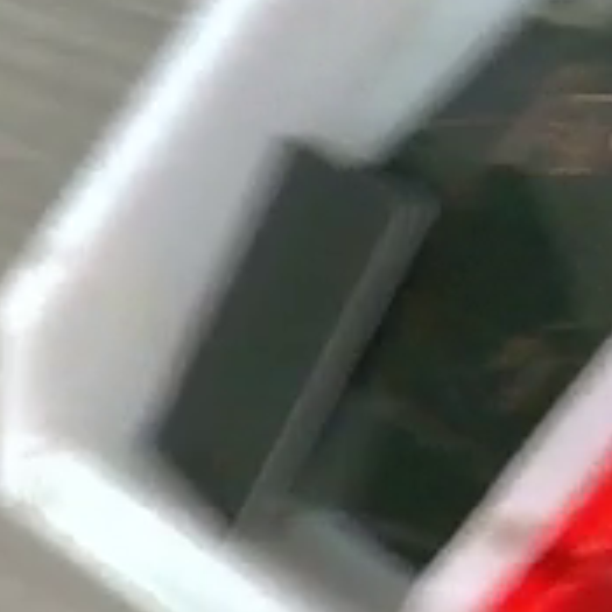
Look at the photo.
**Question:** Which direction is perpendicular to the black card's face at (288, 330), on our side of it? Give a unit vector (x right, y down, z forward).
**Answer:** x=-0.47, y=-0.26, z=-0.85

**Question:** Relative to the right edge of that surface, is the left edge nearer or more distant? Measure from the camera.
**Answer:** more distant

